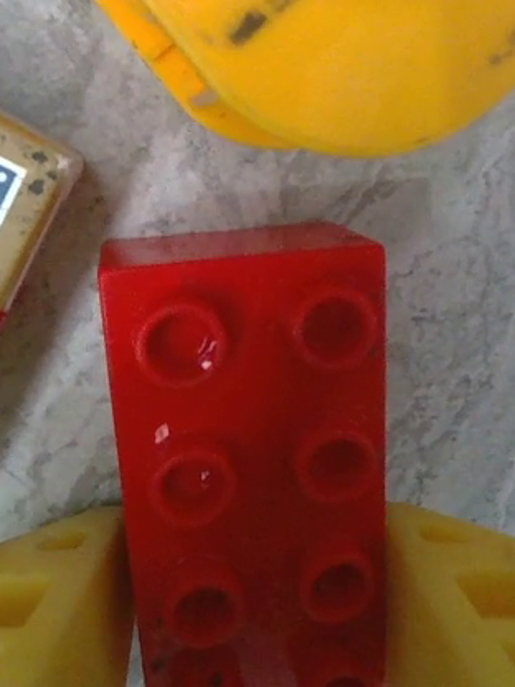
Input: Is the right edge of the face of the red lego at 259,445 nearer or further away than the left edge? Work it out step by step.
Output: Normal (right, down, forward): (0.16, 0.29, -0.94)
Result: further away
